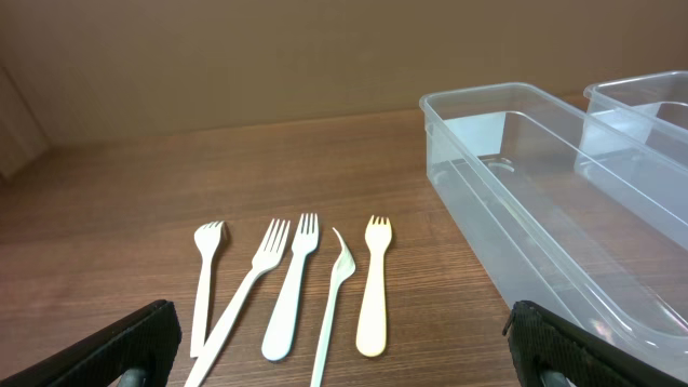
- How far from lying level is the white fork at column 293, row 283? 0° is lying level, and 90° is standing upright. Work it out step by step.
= Ends: lower column 272, row 360; upper column 312, row 213
Axis, upper to lower (right, down, forward): (-0.10, 0.59, -0.80)
Up: (-0.09, -0.81, -0.58)
Result: 0 degrees
